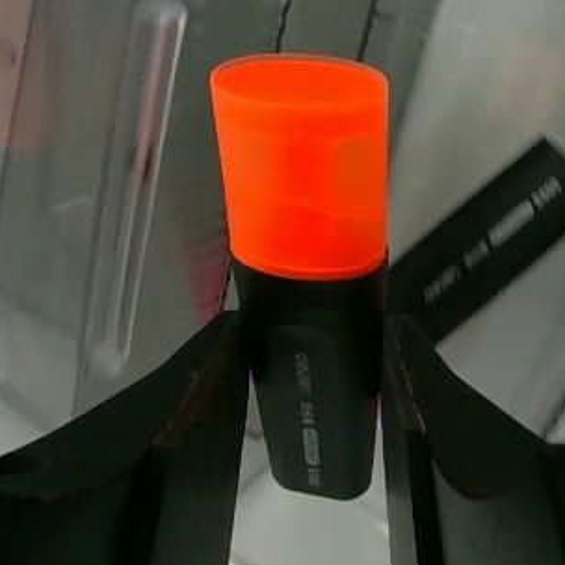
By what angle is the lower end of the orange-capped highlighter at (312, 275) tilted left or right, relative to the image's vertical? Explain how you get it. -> Ends: lower (320, 501); upper (303, 53)
Result: 2 degrees right
